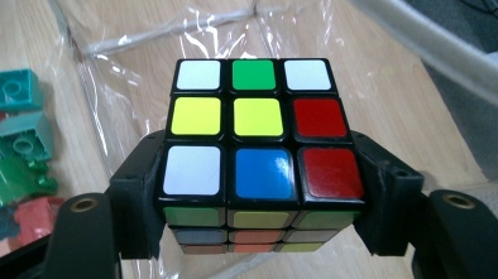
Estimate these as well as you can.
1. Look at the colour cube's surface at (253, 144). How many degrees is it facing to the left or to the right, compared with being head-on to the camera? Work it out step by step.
Normal (right, down, forward): x=0.07, y=-0.51, z=-0.86
Result: To the right by 5 degrees.
